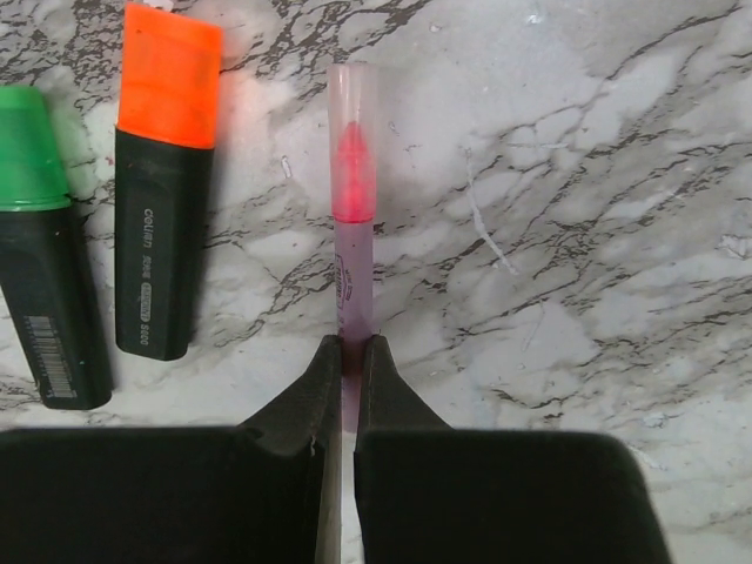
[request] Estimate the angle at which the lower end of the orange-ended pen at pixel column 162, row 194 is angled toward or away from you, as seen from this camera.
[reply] Away by 18°.
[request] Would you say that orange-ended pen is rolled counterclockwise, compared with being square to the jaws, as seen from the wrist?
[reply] Nope.
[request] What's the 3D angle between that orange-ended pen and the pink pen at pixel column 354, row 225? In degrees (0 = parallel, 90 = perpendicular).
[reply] 14°.
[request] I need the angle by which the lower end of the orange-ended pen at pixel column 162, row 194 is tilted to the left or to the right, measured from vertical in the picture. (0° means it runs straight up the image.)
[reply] Left by 5°.
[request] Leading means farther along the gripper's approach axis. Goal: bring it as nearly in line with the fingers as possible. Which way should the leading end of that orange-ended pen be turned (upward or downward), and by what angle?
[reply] Turn it down by 63°.
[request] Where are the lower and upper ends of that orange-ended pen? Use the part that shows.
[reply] column 150, row 358 and column 177, row 14
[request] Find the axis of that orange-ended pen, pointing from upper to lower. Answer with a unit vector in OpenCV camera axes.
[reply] [-0.25, 0.89, 0.37]
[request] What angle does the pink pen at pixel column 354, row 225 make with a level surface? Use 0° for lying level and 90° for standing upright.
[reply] 2°.
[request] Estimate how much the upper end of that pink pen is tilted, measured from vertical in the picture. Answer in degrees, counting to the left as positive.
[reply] 0
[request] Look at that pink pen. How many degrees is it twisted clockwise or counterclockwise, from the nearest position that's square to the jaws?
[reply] CW by 1°.
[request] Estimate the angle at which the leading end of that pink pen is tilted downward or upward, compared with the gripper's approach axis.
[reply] Up by 62°.
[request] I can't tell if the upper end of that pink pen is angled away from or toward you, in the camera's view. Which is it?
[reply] Toward.
